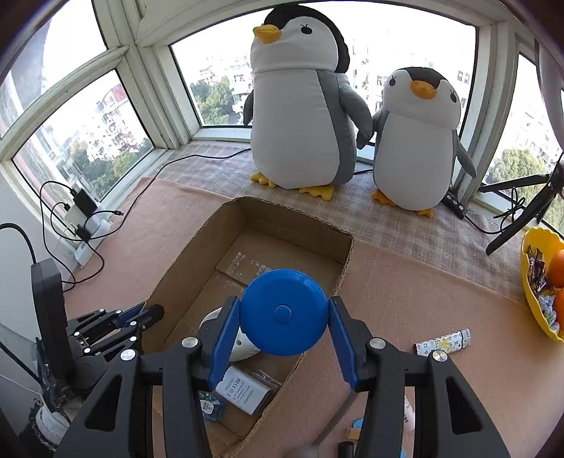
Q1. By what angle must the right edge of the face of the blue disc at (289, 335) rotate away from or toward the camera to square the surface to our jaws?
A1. turn it away from the camera by 6 deg

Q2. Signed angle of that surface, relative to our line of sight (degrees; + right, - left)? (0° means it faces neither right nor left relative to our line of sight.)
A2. -4

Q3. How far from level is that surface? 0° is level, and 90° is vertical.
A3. 26 deg

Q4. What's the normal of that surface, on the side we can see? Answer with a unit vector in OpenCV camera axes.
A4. [-0.10, -0.21, -0.97]

